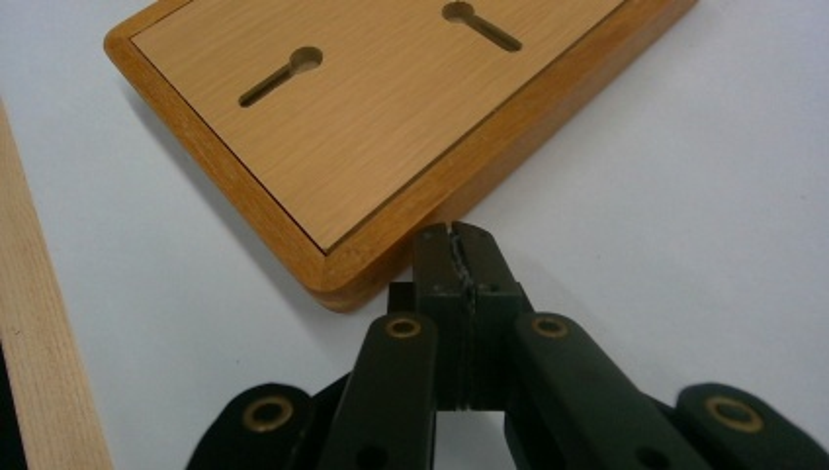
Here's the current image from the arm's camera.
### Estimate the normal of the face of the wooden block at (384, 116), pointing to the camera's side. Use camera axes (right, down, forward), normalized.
[-0.05, -0.38, -0.92]

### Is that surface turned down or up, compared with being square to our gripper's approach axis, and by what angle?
Up by 40 degrees.

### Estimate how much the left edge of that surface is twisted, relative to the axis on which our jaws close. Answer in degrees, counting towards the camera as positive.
-3

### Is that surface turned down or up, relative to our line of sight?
Up.

